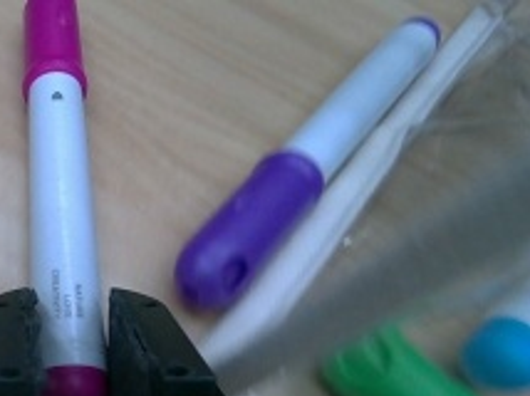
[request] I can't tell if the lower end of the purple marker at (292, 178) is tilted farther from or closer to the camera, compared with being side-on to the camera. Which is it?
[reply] closer to the camera
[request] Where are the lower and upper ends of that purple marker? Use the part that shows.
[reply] (184, 298) and (434, 22)
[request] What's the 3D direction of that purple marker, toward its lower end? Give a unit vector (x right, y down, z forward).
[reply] x=-0.44, y=0.51, z=-0.74
